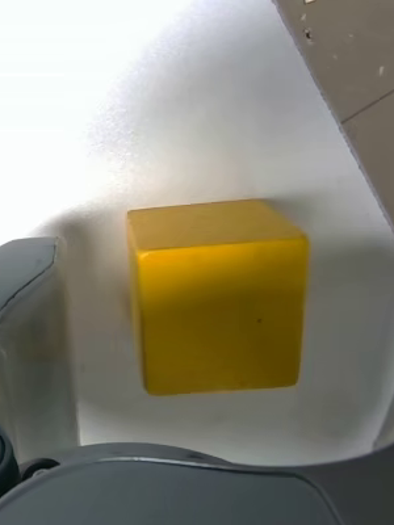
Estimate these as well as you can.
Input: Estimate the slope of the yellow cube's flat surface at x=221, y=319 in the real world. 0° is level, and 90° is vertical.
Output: 2°
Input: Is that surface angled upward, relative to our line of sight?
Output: no
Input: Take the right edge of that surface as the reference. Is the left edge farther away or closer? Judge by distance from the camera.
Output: closer
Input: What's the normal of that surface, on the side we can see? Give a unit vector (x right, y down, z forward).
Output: (0.22, 0.30, -0.93)
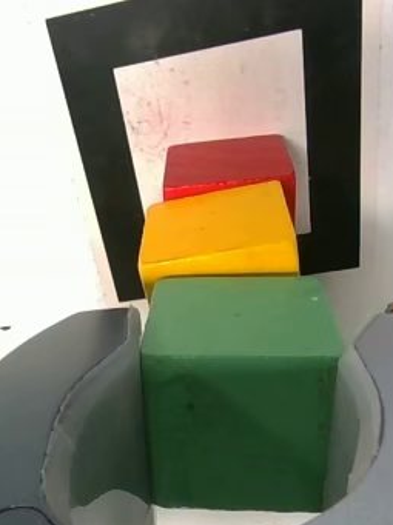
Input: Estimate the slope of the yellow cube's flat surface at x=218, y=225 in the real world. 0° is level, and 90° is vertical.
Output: 89°
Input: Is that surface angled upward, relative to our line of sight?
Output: yes
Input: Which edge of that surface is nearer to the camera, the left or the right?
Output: the right edge
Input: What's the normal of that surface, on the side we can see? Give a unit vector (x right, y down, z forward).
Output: (-0.14, -0.89, -0.44)
